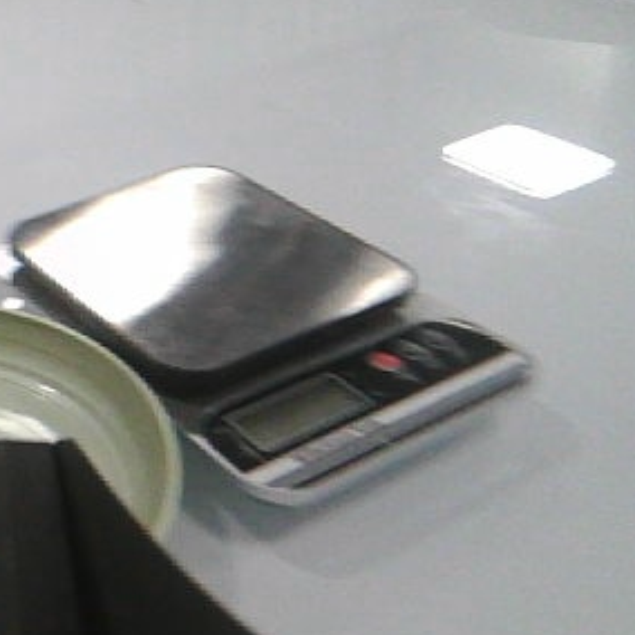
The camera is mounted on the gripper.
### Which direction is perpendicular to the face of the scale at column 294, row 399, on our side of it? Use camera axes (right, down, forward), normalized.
[0.20, -0.78, -0.59]

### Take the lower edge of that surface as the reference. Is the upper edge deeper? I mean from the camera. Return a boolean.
True

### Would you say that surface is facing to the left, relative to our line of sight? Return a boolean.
False

